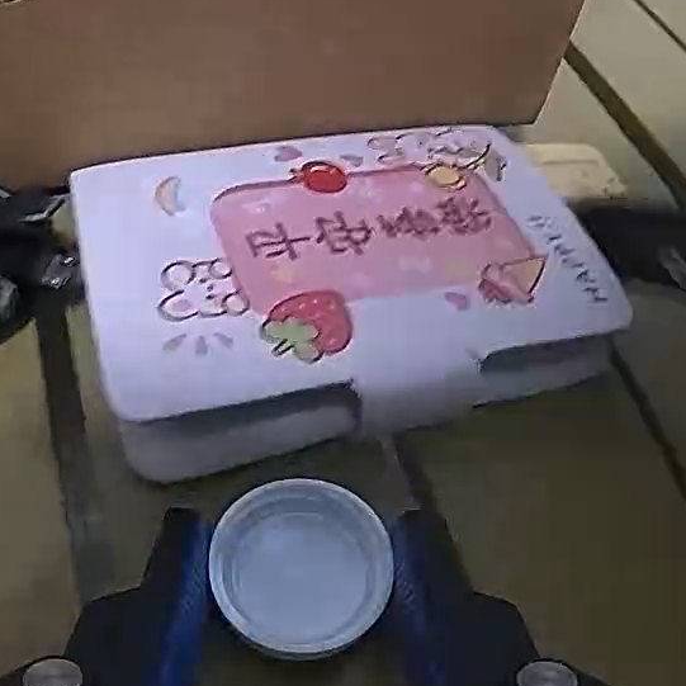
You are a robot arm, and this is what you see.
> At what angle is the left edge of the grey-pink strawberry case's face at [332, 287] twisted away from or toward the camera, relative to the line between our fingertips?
Toward by 5 deg.
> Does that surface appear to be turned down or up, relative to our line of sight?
Up.
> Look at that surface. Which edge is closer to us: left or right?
Left.
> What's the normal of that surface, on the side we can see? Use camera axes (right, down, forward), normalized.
x=0.14, y=-0.65, z=-0.75
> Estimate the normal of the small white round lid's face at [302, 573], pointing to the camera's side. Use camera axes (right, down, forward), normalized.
x=0.16, y=-0.32, z=-0.93
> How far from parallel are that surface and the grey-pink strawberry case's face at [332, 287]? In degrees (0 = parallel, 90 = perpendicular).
21 deg.
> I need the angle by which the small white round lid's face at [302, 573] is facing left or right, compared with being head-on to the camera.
Right by 6 deg.
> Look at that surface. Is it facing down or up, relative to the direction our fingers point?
Up.
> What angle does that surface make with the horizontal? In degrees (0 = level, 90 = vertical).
16 deg.
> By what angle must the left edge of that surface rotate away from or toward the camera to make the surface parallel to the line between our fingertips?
Turn it away from the camera by 5 deg.
